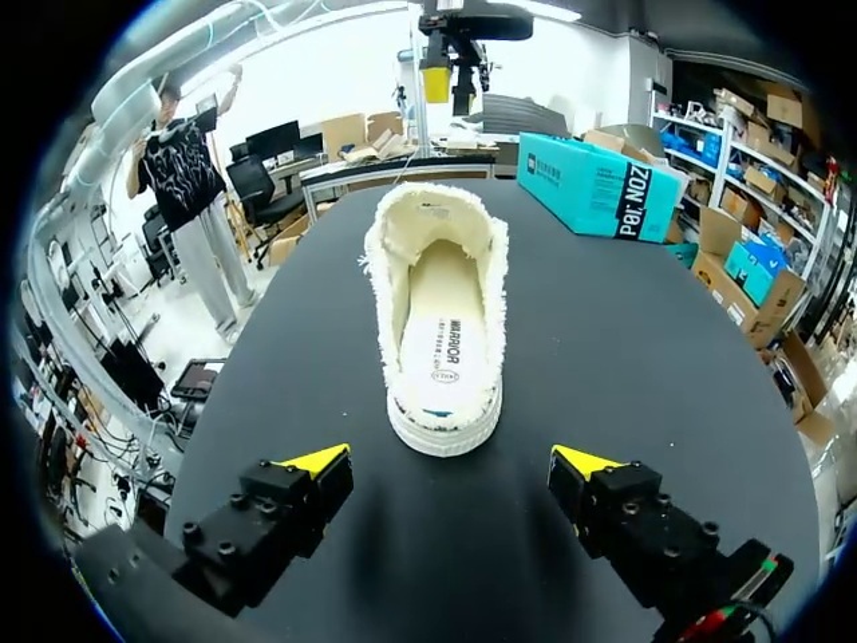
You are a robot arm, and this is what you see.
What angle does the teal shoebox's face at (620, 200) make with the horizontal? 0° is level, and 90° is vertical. 89 degrees
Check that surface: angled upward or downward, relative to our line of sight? downward
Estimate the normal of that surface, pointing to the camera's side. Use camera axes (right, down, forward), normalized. (0.02, 0.68, -0.74)
